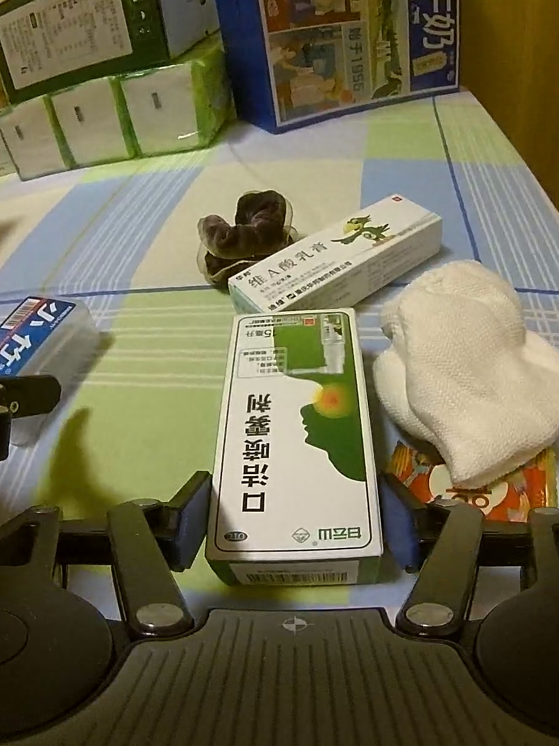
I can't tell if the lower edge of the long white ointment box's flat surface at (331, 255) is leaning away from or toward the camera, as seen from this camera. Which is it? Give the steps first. Normal (right, down, forward): [-0.12, -0.61, -0.79]
Result: Toward the camera
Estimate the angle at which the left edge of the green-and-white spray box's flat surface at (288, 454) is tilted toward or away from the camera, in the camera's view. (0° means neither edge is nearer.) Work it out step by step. Normal (right, down, forward): [-0.11, -0.66, -0.74]
Result: Away from the camera by 7 deg
